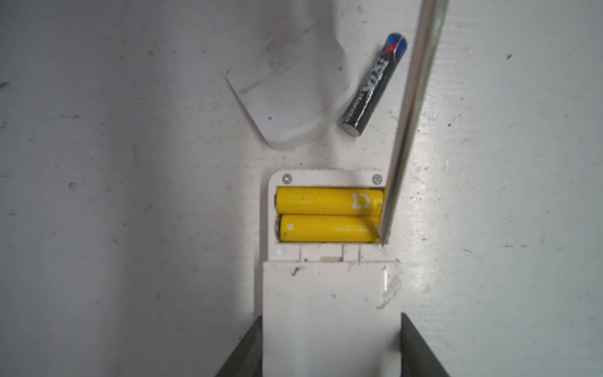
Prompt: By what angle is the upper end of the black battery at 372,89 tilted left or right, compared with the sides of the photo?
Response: Right by 27 deg.

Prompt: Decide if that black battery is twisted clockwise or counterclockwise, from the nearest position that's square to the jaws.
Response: Clockwise.

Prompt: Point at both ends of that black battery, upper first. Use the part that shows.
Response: 400,34 and 349,133

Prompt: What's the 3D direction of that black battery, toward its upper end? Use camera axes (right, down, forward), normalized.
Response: (0.47, -0.88, 0.02)

